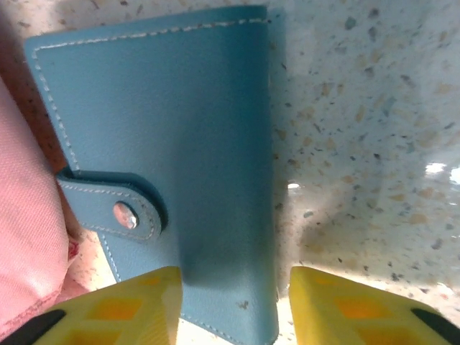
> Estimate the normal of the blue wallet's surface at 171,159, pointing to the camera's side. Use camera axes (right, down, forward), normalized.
[-0.39, 0.45, -0.81]
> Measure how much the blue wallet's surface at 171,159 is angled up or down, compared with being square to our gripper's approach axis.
Down by 3 degrees
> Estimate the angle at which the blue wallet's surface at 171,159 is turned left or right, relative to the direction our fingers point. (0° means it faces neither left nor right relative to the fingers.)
Left by 22 degrees
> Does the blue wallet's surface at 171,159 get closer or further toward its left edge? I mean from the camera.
Further
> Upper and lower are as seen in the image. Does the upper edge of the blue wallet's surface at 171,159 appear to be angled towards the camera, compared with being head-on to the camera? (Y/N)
Y
